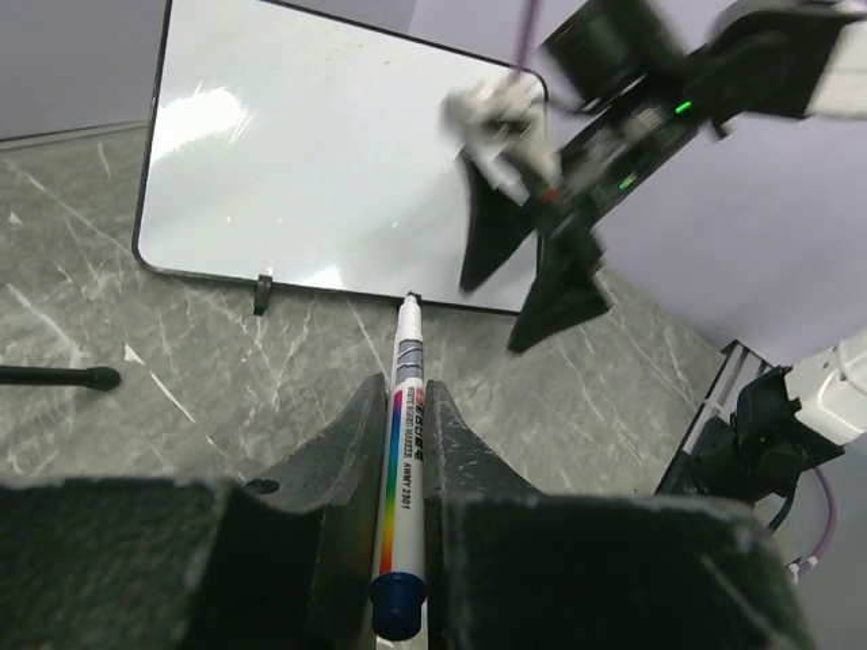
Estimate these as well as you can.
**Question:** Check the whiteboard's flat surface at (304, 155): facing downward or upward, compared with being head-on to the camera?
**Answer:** up

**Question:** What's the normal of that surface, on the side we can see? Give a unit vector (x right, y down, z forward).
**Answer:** [0.31, -0.08, -0.95]

